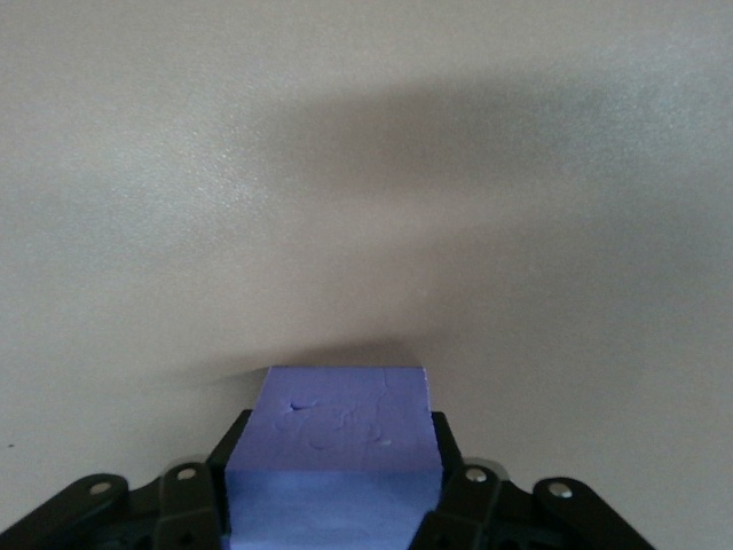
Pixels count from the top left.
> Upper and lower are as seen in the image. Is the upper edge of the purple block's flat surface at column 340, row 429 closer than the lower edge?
No.
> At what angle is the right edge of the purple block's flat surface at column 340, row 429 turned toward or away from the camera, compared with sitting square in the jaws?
Away from the camera by 2 degrees.
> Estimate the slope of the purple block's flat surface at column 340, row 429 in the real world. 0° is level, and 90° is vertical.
86 degrees.
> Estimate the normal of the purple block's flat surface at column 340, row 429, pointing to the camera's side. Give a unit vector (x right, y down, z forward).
(0.01, -0.95, -0.31)
